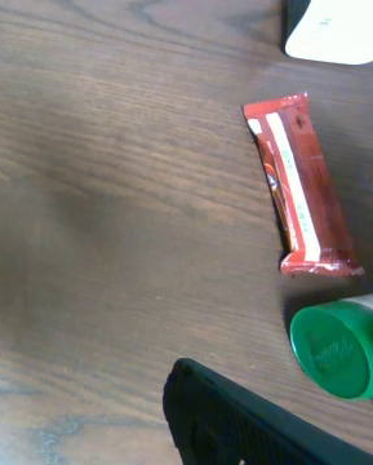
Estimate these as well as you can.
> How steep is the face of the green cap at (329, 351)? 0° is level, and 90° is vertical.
88 degrees
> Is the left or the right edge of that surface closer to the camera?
right
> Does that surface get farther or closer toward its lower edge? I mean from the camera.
farther
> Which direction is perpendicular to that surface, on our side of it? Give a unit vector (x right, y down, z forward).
x=-0.89, y=0.17, z=-0.42
